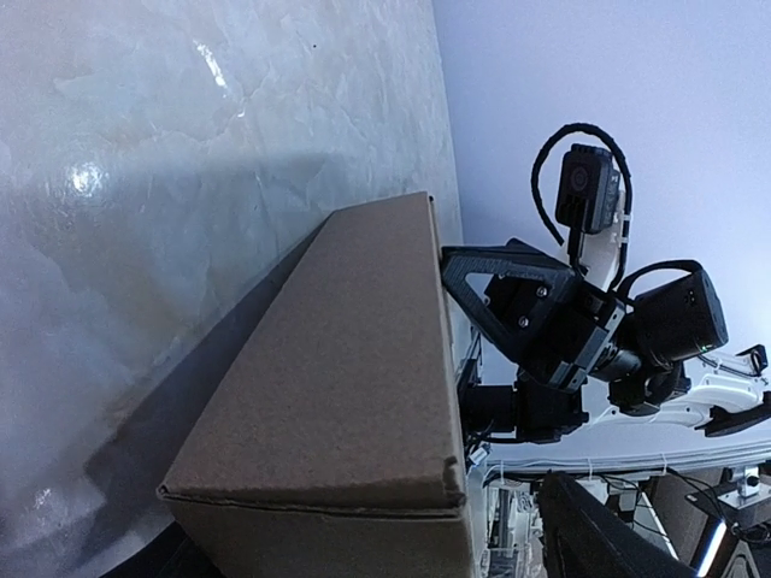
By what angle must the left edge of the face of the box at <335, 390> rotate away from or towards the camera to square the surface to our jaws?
turn it towards the camera by 10°
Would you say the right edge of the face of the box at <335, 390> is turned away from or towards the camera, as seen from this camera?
towards
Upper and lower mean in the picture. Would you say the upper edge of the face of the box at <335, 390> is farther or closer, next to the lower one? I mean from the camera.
farther
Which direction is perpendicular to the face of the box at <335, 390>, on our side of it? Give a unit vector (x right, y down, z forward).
[-0.19, -0.89, -0.40]
